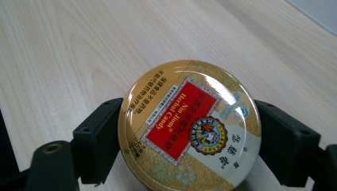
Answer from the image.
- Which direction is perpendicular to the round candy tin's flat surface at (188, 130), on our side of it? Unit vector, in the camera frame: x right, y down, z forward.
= [-0.04, -0.35, -0.94]
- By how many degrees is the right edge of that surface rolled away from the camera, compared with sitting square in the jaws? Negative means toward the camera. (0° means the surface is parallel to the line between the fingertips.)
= -3
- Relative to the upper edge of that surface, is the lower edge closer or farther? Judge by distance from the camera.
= Closer.
